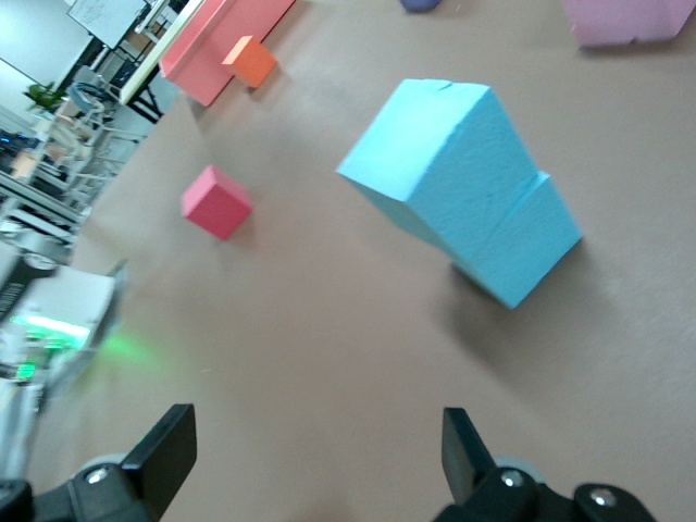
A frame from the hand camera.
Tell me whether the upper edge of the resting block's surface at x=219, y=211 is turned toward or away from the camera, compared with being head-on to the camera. toward the camera
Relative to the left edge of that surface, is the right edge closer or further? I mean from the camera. further
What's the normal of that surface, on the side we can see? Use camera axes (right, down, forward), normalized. [0.37, 0.55, -0.75]
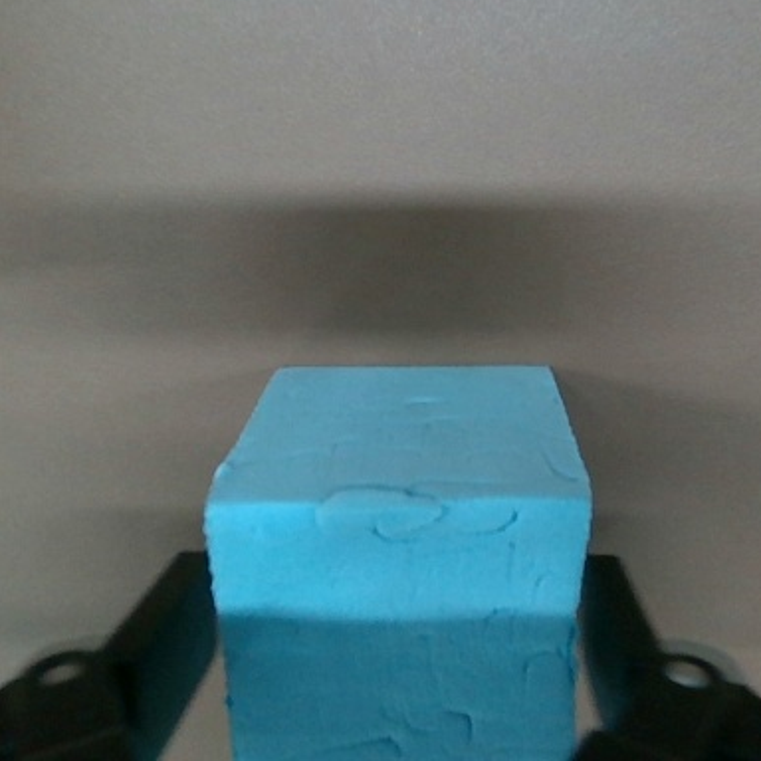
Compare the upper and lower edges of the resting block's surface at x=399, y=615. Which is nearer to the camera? the upper edge
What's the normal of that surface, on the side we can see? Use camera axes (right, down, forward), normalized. [-0.08, 0.37, -0.93]
